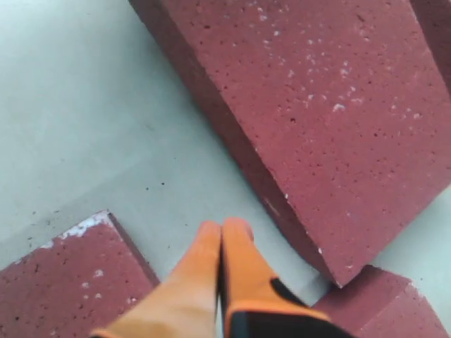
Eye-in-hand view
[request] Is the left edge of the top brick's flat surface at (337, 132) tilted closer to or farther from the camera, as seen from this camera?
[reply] closer to the camera
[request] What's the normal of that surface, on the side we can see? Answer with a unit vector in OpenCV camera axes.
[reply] (0.27, 0.00, -0.96)
